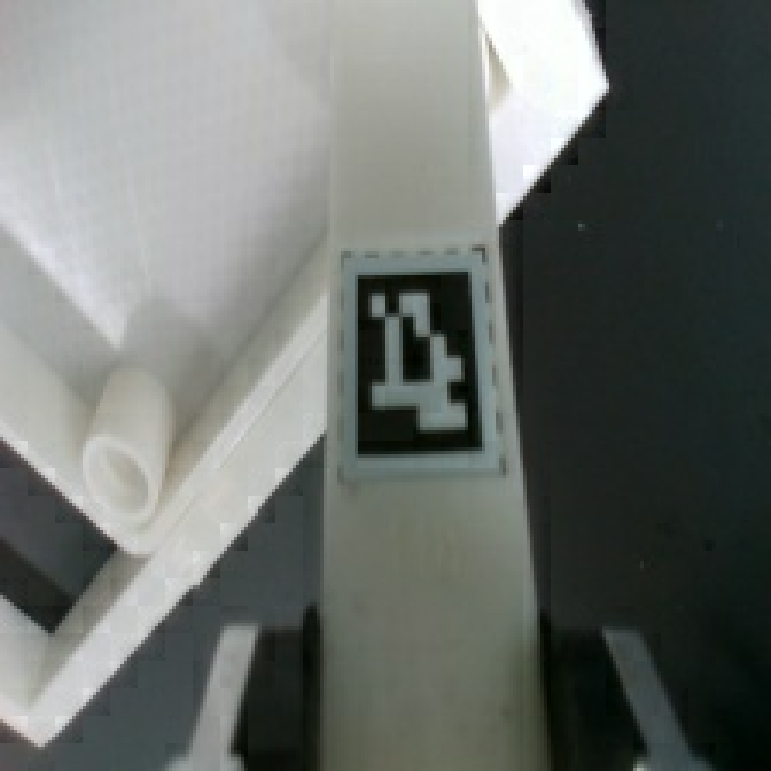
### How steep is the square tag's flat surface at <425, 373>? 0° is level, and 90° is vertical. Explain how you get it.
Normal (right, down, forward): (-0.03, -0.42, -0.91)
Up: (-0.04, 0.70, -0.71)
Result: 70°

